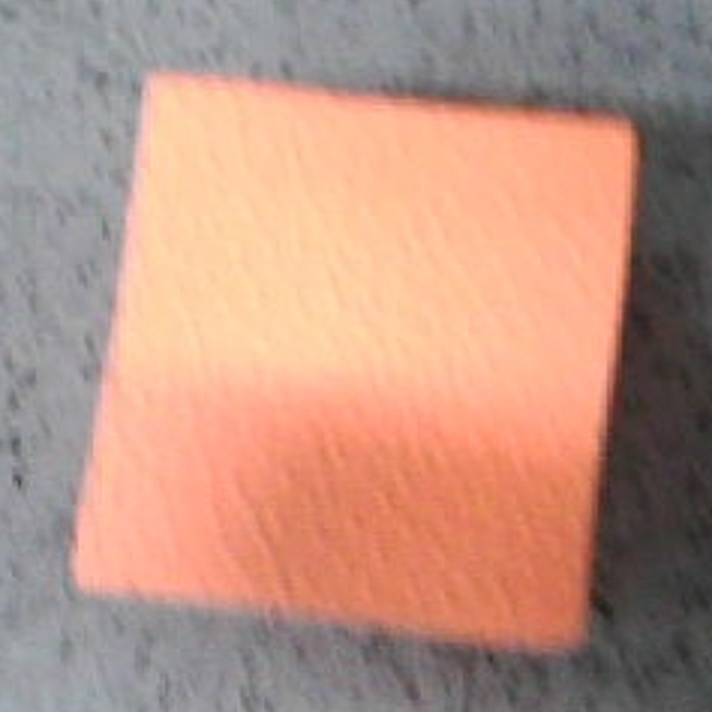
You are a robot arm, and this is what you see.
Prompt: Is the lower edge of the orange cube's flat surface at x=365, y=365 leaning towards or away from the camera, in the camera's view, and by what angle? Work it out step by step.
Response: Normal (right, down, forward): (-0.09, -0.14, -0.99)
Result: 8 degrees towards the camera.

